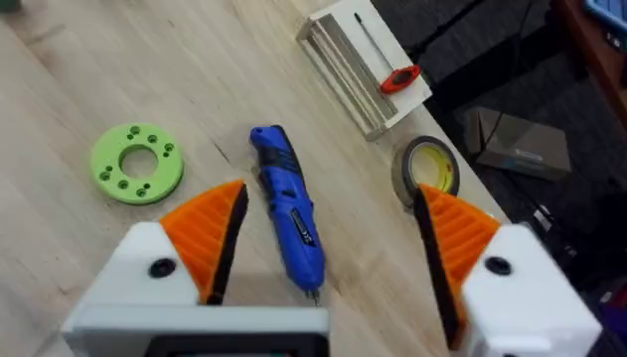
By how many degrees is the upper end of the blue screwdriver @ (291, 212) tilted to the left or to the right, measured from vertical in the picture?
left by 14°
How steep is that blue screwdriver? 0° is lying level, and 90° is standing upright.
2°
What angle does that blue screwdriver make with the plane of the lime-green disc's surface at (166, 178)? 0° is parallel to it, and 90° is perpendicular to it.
2°
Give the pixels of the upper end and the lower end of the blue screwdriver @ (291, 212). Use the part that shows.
(269, 123) and (315, 305)
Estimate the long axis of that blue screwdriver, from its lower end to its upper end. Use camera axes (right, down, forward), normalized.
(-0.25, -0.96, 0.16)
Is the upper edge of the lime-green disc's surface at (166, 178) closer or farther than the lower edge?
farther
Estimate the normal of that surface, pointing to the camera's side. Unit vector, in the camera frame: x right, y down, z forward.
(0.37, -0.21, -0.90)
